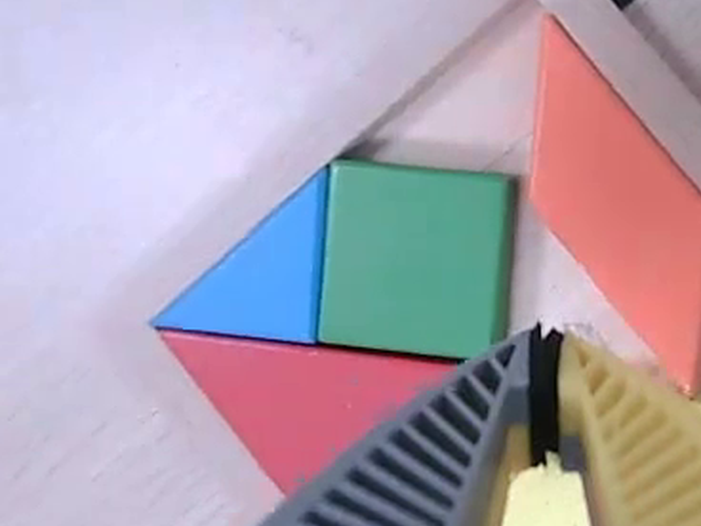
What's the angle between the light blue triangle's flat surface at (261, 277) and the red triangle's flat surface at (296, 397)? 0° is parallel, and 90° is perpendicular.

4°

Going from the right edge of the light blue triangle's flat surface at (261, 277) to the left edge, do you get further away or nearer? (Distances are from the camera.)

Further away

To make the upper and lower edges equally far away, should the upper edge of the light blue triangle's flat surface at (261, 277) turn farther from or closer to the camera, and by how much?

Turn it 6° farther from the camera

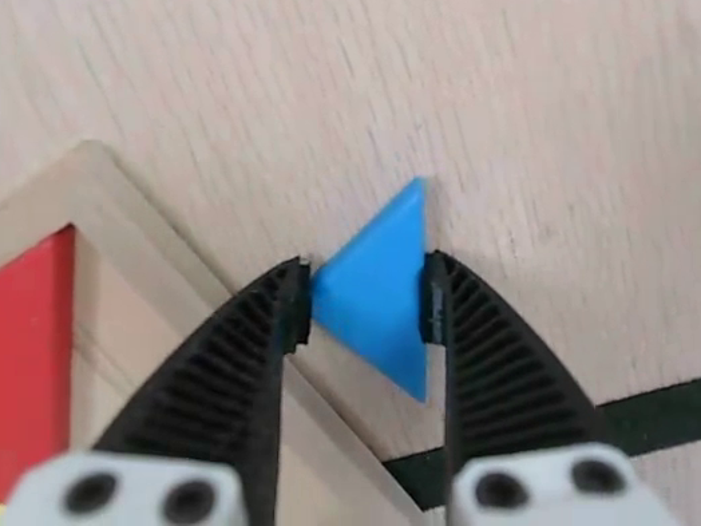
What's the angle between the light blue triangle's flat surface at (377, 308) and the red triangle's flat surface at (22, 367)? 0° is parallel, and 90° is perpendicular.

4°

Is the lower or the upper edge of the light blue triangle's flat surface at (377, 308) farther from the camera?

The lower edge

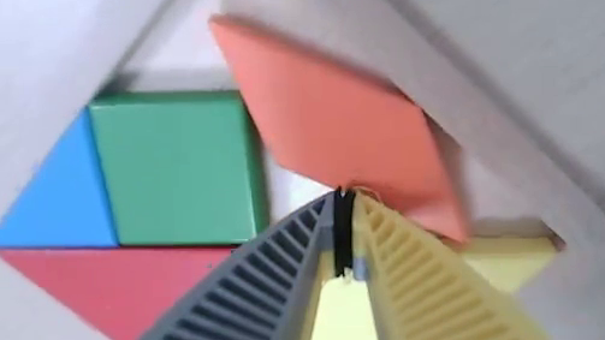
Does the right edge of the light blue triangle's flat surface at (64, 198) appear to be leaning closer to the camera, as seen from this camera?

Yes

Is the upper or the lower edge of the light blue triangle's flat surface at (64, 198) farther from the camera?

The lower edge

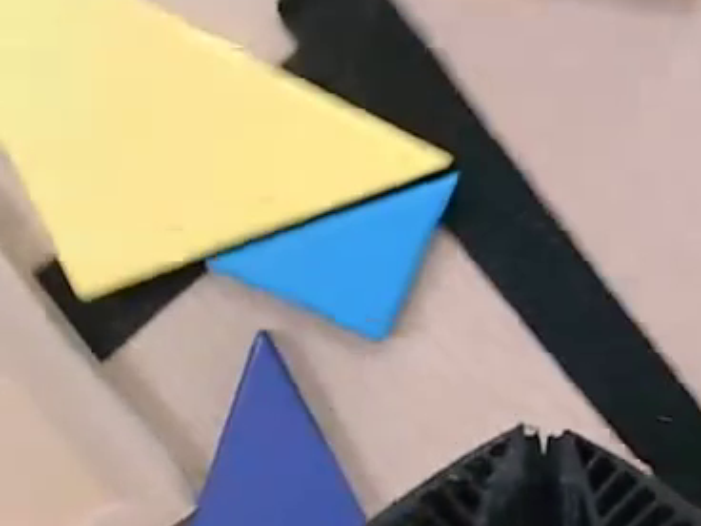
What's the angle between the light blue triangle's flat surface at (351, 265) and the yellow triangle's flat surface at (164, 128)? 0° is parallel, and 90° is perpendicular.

1°

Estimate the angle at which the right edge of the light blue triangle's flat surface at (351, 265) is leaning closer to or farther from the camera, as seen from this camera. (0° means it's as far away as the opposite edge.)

3° closer to the camera

